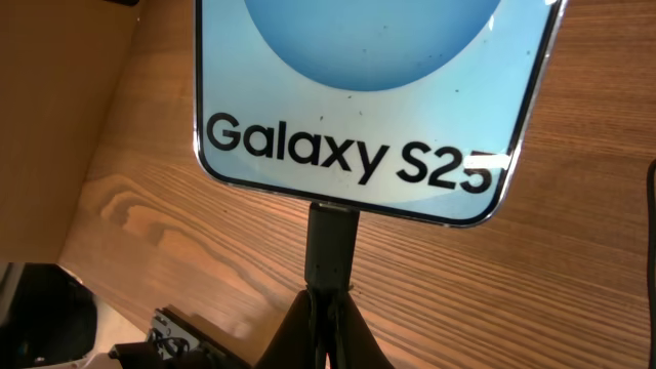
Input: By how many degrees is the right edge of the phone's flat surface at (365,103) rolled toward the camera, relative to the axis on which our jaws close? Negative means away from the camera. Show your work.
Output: Normal (right, down, forward): [-0.15, 0.29, -0.95]
Line between the fingertips: [1.00, 0.01, 0.00]
Result: 9
